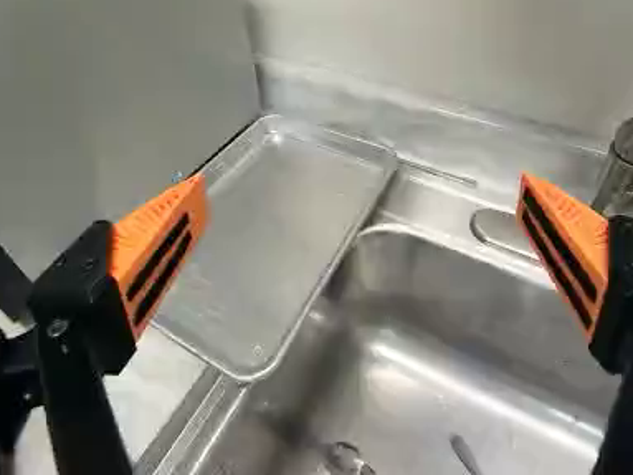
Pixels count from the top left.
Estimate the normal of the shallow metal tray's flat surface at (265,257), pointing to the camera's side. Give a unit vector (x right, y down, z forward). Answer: (-0.11, -0.60, -0.79)
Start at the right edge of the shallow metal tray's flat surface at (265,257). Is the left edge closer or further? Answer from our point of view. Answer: Further
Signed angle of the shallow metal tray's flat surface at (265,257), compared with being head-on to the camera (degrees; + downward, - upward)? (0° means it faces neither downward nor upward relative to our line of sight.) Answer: -36
